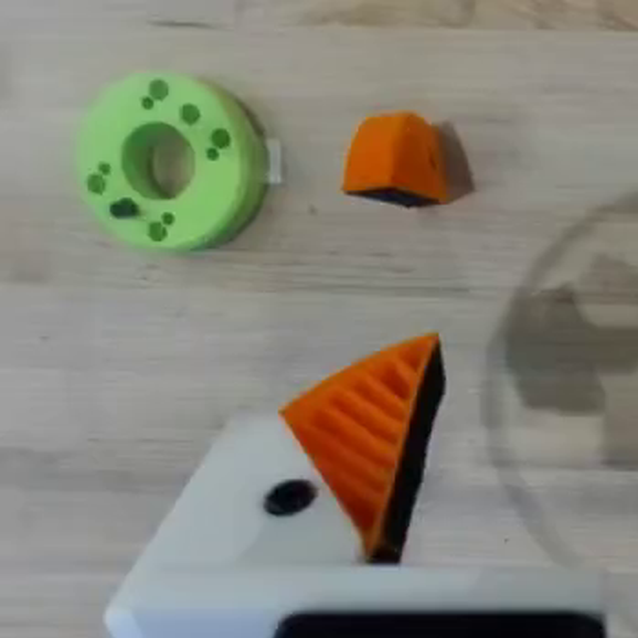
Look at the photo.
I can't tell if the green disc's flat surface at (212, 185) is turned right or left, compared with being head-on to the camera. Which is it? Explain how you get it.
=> Normal (right, down, forward): x=-0.43, y=0.10, z=-0.90
Result: Left.
